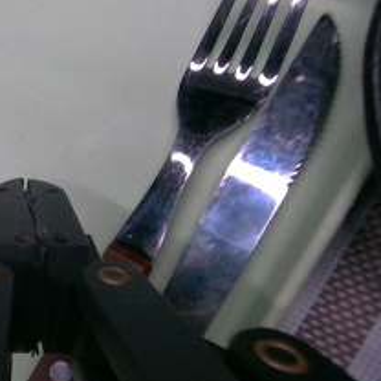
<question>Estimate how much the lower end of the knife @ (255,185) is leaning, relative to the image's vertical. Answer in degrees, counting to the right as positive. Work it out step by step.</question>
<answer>Ends: lower (180,320); upper (347,20)
Result: -29</answer>
